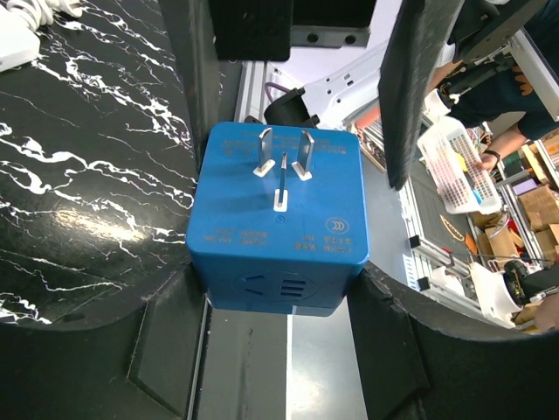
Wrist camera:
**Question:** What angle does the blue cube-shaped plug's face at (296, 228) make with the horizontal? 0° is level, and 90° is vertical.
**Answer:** 35 degrees.

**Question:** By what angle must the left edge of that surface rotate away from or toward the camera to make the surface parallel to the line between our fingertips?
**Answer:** Turn it 3 degrees away from the camera.

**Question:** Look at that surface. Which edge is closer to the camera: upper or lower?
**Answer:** Lower.

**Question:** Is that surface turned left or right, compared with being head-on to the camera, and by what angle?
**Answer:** 7 degrees right.

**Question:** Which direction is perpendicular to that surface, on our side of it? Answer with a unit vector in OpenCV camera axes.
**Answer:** x=0.07, y=-0.50, z=-0.87

